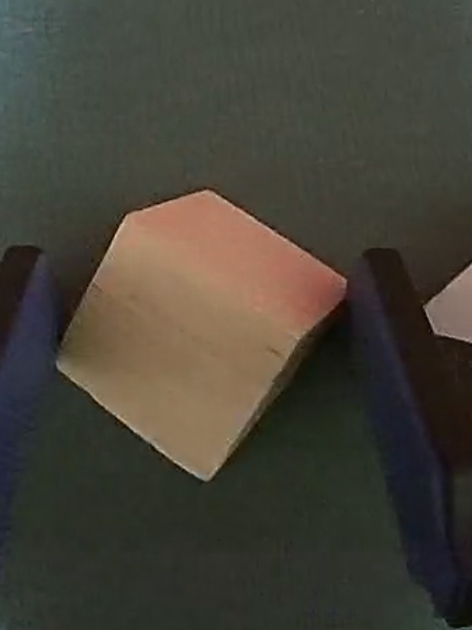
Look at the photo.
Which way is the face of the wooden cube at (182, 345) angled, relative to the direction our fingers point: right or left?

left

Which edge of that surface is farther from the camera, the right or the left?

left

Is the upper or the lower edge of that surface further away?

lower

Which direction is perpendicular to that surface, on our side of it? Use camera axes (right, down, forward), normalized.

x=-0.37, y=0.26, z=-0.89

